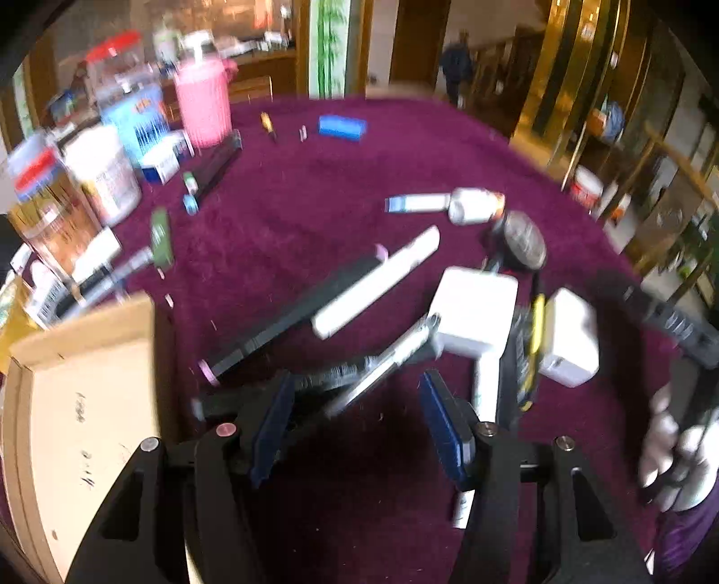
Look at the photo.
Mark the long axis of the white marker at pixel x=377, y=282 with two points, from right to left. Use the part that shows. x=440, y=232 and x=314, y=332
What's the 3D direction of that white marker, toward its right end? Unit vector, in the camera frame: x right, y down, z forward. x=0.70, y=-0.55, z=0.46
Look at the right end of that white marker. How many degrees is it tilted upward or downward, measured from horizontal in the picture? Up by 39°
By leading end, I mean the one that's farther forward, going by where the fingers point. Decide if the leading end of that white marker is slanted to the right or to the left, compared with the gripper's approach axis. Right
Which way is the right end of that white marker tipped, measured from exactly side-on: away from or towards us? Away
